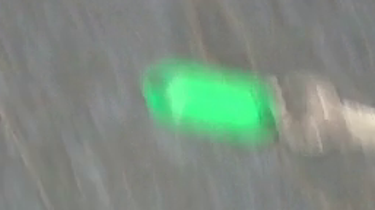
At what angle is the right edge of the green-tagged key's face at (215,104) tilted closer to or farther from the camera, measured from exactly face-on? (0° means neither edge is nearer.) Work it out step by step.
Normal (right, down, forward): x=-0.13, y=-0.59, z=-0.80
Result: 7° closer
